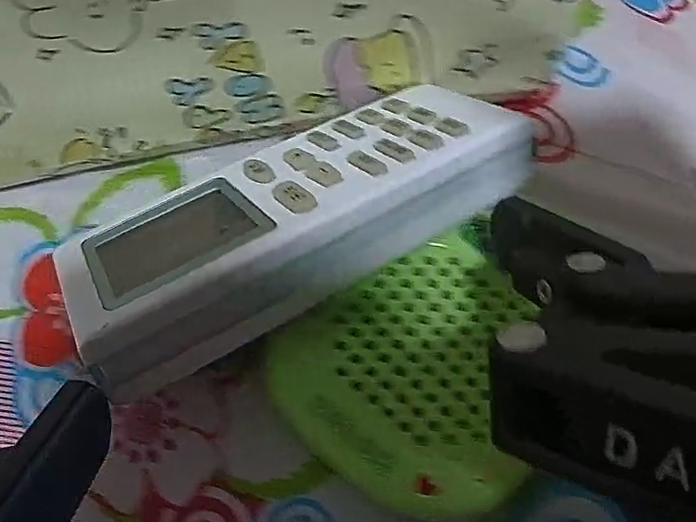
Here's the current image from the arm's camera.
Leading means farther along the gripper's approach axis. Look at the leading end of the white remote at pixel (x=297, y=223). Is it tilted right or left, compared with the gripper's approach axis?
Right.
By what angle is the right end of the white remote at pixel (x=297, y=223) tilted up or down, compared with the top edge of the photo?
Up by 28°.
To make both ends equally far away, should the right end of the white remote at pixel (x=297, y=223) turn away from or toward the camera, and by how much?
Turn it toward the camera by 18°.
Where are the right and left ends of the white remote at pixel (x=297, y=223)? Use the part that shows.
(x=521, y=105) and (x=74, y=343)
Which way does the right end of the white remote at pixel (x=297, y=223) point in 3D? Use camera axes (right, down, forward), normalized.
x=0.83, y=-0.47, z=0.29
